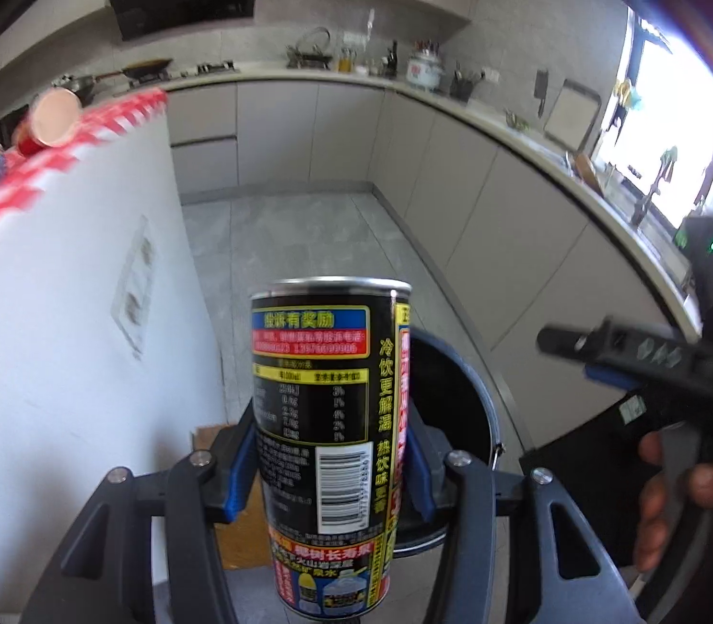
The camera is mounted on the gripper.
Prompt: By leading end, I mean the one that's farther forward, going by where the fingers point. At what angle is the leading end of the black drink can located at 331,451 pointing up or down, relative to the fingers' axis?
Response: 73° up.

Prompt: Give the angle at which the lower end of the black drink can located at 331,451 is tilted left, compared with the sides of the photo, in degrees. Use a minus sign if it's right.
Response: 3

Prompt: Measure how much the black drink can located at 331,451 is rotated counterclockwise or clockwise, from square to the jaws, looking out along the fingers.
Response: 2° clockwise.

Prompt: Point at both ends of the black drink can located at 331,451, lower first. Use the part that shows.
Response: 321,619 and 338,277

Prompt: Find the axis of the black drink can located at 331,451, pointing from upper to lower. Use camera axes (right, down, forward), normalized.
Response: (-0.04, 1.00, -0.09)

